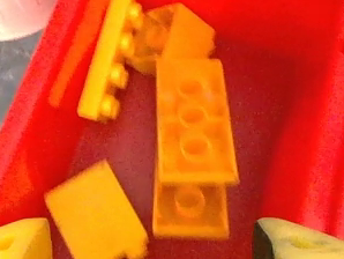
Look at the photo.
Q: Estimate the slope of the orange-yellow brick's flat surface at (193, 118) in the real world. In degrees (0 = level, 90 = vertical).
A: 11 degrees
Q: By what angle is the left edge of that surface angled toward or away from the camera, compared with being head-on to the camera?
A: toward by 6 degrees
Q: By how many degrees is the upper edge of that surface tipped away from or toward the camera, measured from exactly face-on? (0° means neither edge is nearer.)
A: away by 26 degrees
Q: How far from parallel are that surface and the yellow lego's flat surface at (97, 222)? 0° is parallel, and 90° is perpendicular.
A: 14 degrees
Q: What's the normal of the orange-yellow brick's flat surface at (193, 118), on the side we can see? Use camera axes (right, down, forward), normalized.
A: (0.06, -0.41, -0.91)
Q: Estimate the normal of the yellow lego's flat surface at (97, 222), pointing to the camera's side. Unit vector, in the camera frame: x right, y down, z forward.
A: (0.04, -0.18, -0.98)
